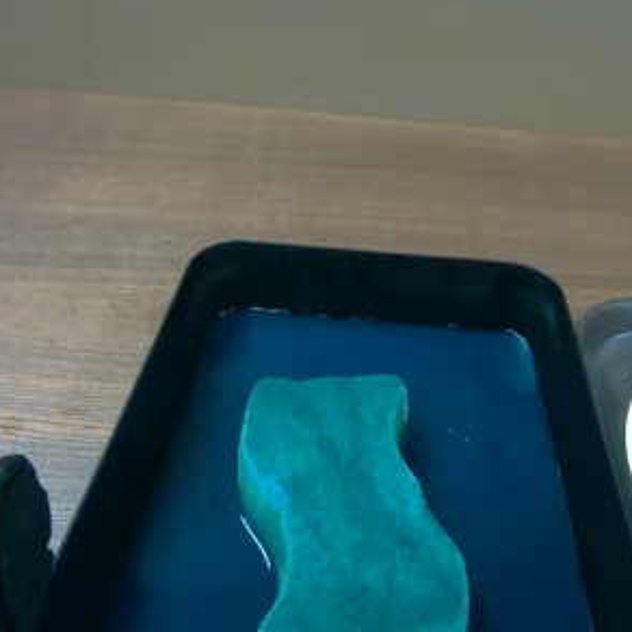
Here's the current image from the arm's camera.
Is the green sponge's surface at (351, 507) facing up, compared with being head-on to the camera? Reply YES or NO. YES
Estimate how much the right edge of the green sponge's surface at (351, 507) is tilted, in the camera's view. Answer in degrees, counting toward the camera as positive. -2
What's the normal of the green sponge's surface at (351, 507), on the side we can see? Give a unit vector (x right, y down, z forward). x=0.00, y=-0.76, z=-0.65
